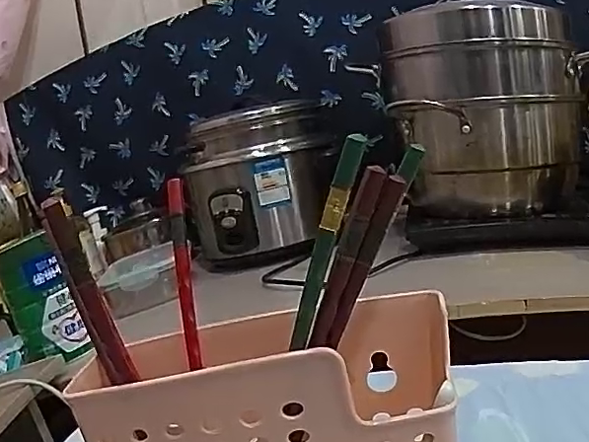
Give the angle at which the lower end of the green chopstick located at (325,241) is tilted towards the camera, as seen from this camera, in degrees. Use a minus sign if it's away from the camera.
-23

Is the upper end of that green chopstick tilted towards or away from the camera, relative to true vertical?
towards the camera

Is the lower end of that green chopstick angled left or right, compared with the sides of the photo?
left

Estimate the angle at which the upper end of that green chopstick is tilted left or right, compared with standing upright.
23 degrees right

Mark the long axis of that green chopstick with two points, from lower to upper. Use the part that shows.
(296,351) and (358,133)

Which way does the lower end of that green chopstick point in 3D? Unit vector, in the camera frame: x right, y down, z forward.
[-0.20, 0.91, 0.35]

